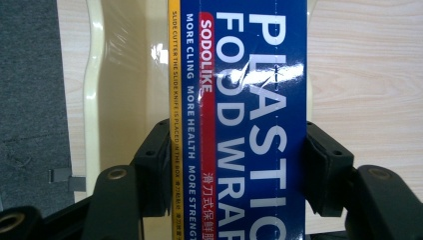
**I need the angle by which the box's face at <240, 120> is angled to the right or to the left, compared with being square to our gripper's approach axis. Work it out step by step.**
Normal (right, down, forward): x=0.08, y=0.04, z=-1.00
Fingers: x=0.00, y=-0.30, z=0.95
Result: to the right by 5 deg

